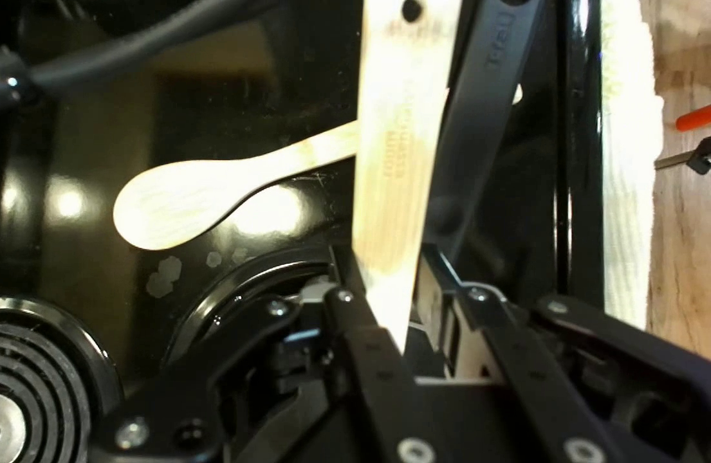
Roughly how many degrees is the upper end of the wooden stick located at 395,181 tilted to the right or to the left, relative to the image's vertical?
6 deg right
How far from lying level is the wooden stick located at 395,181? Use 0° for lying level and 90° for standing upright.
33 deg
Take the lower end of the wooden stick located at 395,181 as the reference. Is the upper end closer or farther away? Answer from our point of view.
closer
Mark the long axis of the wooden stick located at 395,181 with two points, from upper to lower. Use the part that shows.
414,0 and 378,346
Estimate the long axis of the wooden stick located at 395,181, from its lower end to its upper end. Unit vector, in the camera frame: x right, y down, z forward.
[0.06, -0.89, -0.46]
